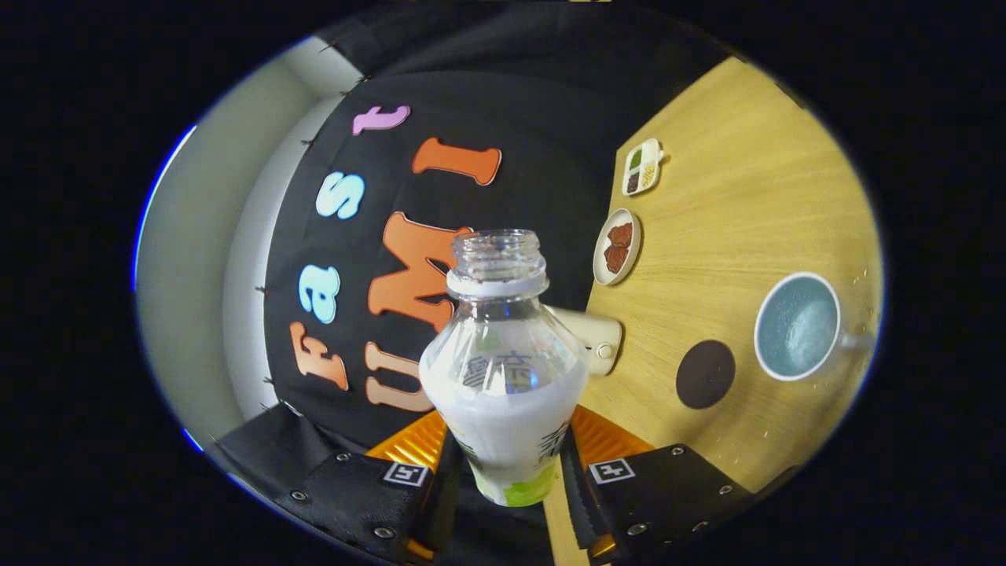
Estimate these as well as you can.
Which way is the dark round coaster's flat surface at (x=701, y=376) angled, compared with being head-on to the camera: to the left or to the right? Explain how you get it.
Normal (right, down, forward): x=-0.97, y=-0.20, z=-0.12
Result: to the left
